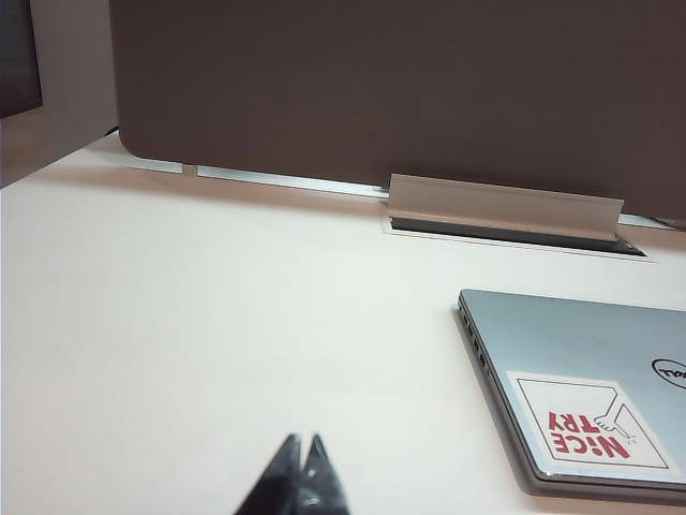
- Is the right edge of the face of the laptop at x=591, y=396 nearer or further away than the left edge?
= further away
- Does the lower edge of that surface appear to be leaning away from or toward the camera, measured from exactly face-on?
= toward the camera
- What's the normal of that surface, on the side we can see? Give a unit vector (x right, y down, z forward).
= (0.12, -0.89, -0.44)
